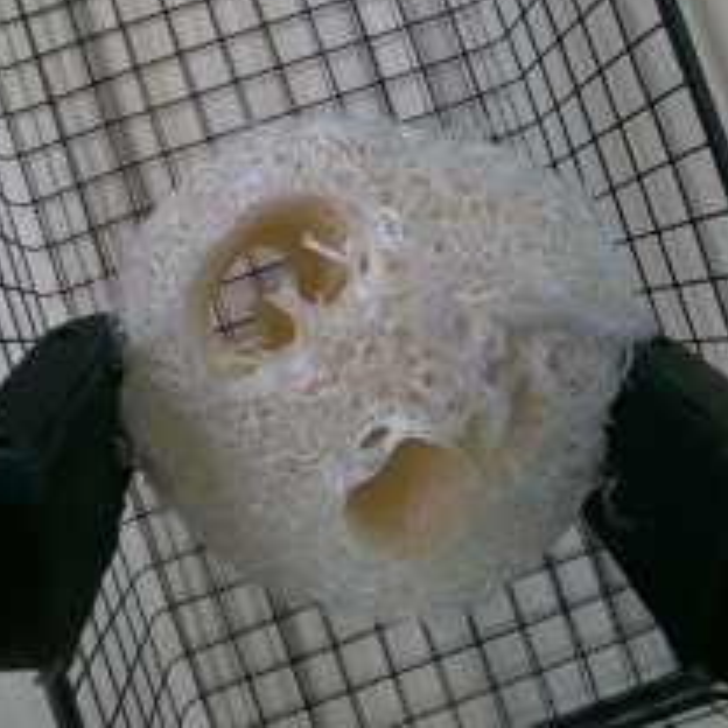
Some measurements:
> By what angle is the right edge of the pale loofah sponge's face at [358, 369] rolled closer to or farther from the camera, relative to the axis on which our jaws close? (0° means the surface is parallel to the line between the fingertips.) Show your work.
Normal (right, down, forward): x=0.02, y=0.17, z=-0.99
Line between the fingertips: x=0.99, y=0.00, z=0.12
Result: 6 deg closer to the camera
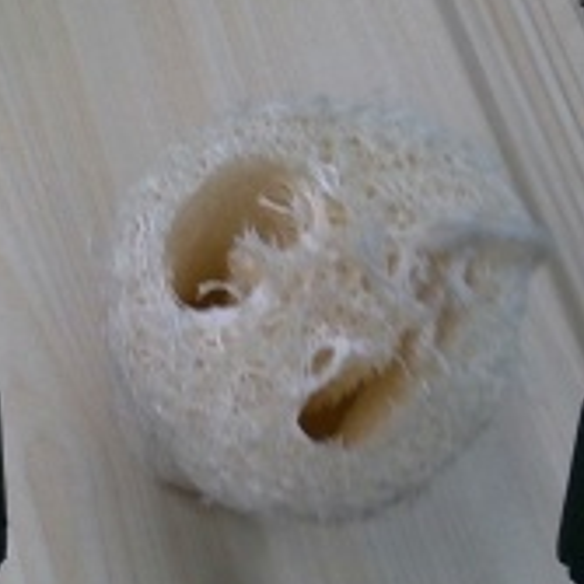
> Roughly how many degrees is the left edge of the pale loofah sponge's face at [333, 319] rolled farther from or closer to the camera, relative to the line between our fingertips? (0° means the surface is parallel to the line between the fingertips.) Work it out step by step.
Normal (right, down, forward): x=-0.01, y=-0.18, z=-0.98
Line between the fingertips: x=0.99, y=0.01, z=0.11
Result: 7 deg farther from the camera
